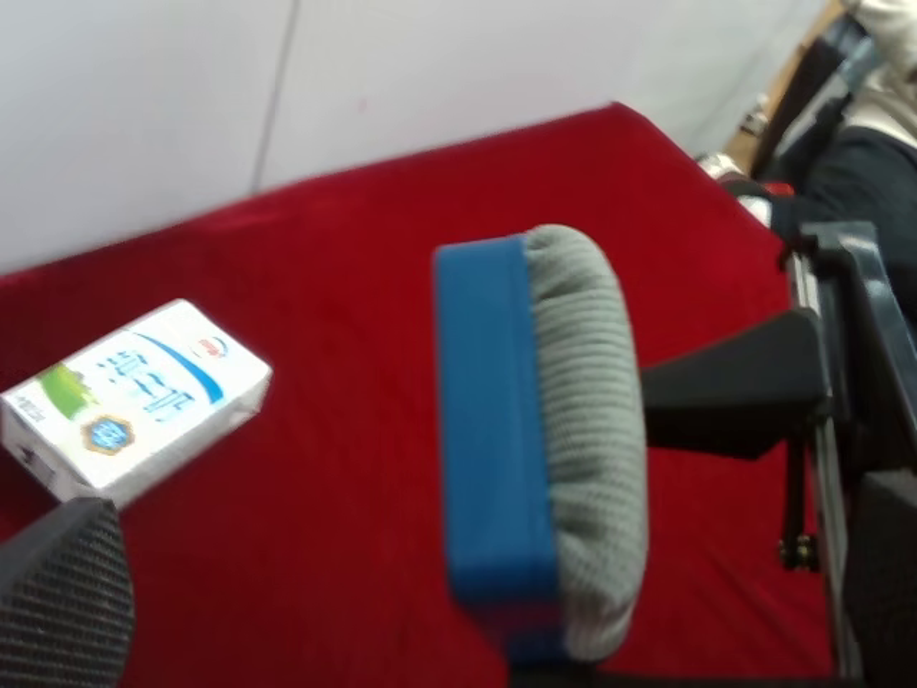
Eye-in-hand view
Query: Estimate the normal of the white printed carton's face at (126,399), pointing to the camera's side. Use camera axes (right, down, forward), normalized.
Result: x=0.41, y=-0.63, z=-0.67
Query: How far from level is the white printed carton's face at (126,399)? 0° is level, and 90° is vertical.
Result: 4 deg.
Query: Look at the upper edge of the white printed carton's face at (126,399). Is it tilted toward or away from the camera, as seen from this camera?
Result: Away.
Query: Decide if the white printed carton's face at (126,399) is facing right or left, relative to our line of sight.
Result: Right.
